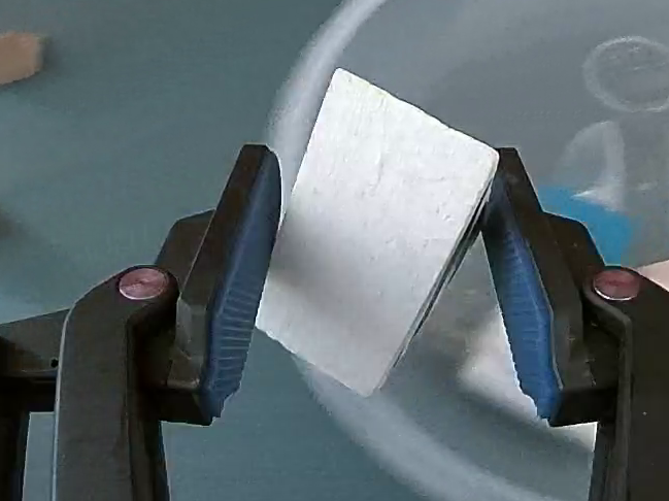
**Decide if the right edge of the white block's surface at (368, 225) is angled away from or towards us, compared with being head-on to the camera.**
Towards

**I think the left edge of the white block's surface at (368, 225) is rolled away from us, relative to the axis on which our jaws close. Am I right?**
Yep

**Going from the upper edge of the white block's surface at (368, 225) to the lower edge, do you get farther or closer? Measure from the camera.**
Farther

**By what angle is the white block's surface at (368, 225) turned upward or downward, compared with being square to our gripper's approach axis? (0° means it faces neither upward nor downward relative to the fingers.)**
Up by 21 degrees

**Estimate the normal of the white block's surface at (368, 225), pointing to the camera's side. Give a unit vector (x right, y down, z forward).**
x=-0.54, y=0.24, z=-0.81

